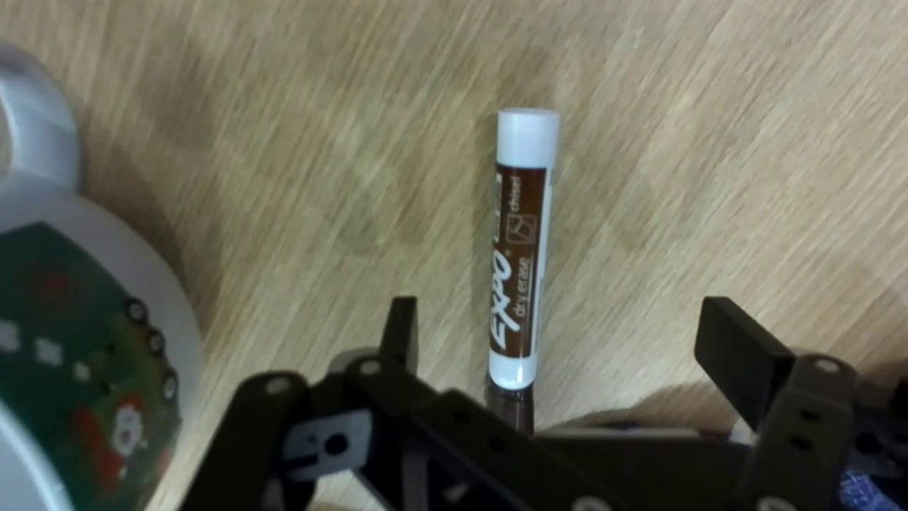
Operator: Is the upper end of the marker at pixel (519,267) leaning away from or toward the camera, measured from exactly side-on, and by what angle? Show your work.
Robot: Ends: upper (529,108); lower (509,428)
Axis, lower to upper (right, down, forward): x=0.01, y=-0.92, z=-0.39
Result: toward the camera by 26°
